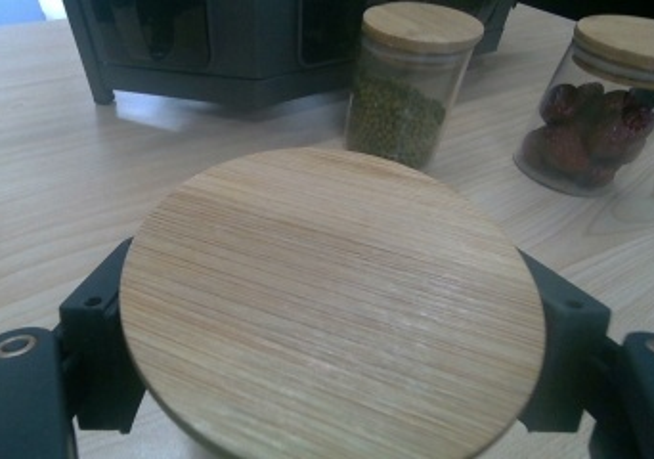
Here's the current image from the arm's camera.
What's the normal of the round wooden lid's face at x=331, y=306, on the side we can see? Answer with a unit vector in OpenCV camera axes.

[0.13, -0.63, -0.77]

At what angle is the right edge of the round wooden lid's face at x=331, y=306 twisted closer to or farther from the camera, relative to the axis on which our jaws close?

2° farther from the camera

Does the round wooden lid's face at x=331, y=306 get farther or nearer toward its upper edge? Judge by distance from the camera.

farther

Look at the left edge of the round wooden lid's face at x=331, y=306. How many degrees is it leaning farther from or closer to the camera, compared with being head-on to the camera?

9° closer to the camera

